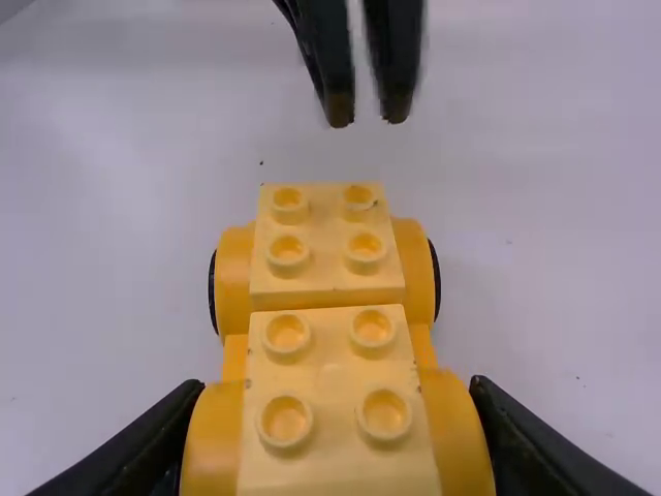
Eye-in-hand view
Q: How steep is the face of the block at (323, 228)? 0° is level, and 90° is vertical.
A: 6°
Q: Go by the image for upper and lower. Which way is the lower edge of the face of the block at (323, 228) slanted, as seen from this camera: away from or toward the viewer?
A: toward
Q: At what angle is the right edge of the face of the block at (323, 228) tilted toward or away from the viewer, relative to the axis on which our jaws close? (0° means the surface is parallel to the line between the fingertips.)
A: 1° away
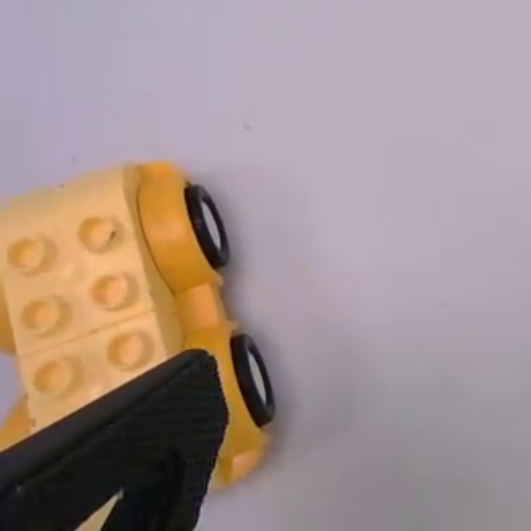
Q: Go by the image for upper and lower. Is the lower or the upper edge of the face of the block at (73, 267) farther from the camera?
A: upper
